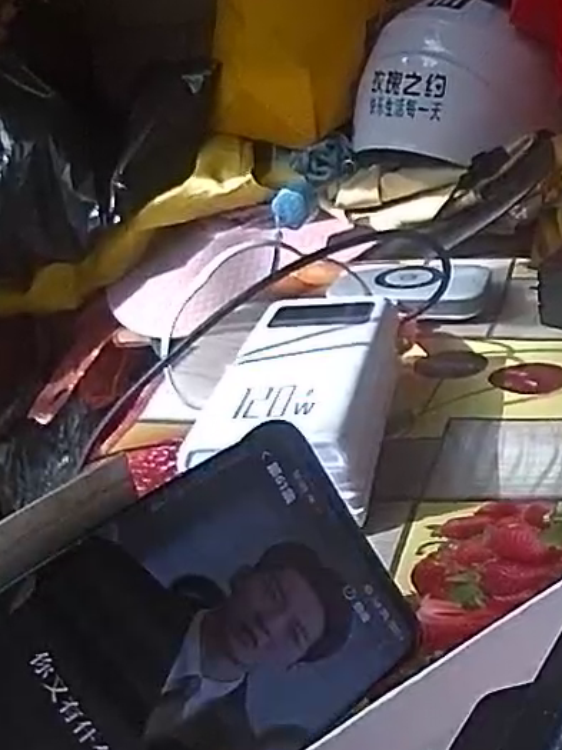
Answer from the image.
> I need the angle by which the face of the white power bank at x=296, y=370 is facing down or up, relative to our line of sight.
68° up.
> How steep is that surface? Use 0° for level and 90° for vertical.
1°.
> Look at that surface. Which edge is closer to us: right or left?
Right.
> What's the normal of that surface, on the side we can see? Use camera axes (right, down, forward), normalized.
x=-0.15, y=-0.91, z=-0.38
